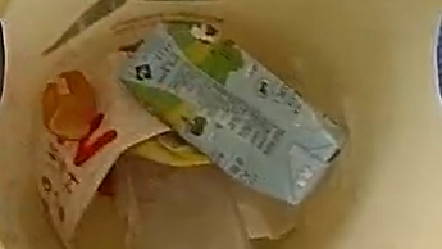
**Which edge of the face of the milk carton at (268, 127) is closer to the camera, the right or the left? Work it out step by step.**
Normal (right, down, forward): x=-0.36, y=0.09, z=-0.93
Result: right

